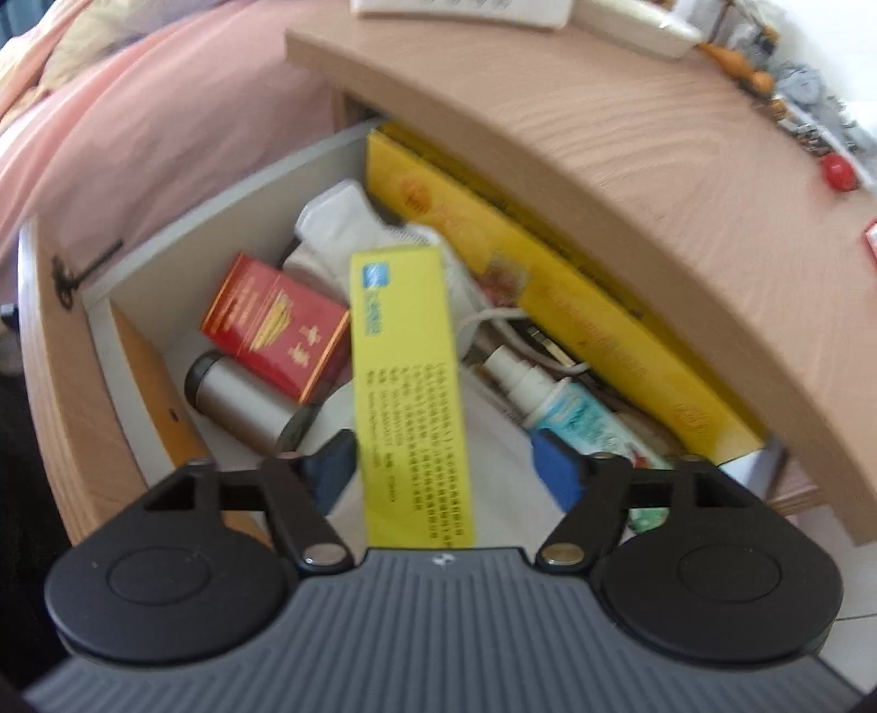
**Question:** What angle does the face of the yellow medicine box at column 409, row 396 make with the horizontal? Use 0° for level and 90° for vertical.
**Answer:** 5°

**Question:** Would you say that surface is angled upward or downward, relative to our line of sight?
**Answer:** Upward

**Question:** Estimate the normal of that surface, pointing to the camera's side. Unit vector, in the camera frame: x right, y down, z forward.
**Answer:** [0.04, -0.36, -0.93]

